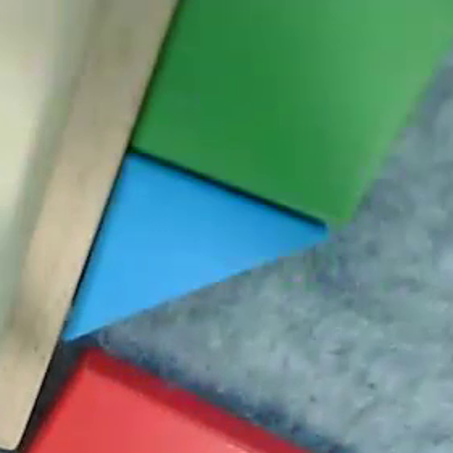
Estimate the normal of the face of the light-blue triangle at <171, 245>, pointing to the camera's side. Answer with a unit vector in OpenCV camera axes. x=0.05, y=0.41, z=-0.91
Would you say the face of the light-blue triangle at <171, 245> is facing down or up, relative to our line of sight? down
